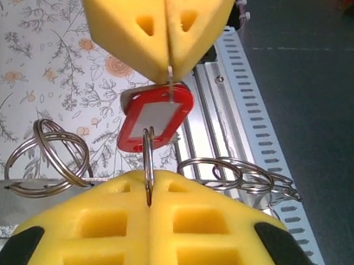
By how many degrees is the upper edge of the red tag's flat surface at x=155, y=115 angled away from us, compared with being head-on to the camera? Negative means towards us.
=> -62
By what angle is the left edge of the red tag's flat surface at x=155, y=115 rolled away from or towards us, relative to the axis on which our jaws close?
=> towards by 5 degrees
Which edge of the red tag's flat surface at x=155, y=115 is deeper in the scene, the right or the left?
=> right
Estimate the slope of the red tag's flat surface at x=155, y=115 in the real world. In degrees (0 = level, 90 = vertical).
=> 89 degrees
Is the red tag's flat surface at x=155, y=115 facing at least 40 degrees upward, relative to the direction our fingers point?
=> no
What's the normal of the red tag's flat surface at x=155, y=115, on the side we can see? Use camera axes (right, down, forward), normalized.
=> [0.14, 0.90, -0.41]
